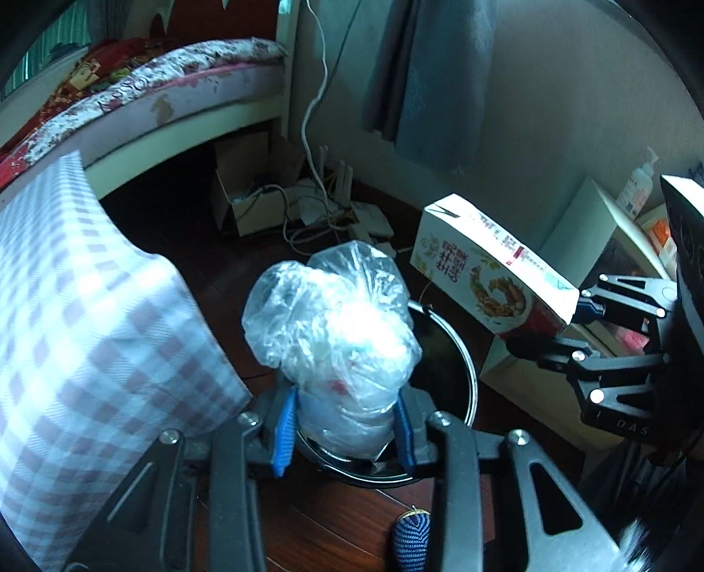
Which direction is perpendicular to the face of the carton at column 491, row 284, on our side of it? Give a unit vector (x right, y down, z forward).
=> (-0.75, 0.50, -0.43)
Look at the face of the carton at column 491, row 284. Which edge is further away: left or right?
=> left
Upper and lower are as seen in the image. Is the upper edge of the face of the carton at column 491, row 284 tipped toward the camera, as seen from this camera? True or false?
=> true
